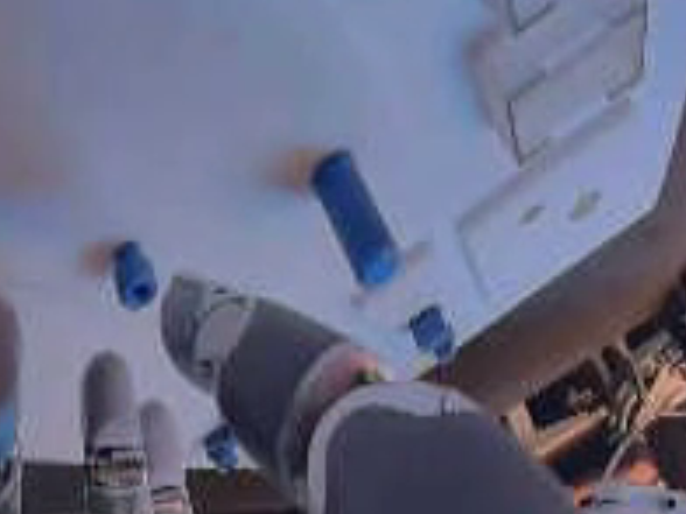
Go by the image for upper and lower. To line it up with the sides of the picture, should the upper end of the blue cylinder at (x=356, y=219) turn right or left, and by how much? Turn it 27 degrees right
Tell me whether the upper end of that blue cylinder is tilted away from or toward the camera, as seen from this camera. Away from the camera
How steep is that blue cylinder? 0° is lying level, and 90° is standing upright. 89 degrees
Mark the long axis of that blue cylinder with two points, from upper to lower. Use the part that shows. (x=324, y=159) and (x=386, y=280)
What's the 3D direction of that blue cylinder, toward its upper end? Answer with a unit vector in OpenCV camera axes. x=-0.44, y=-0.75, z=0.49
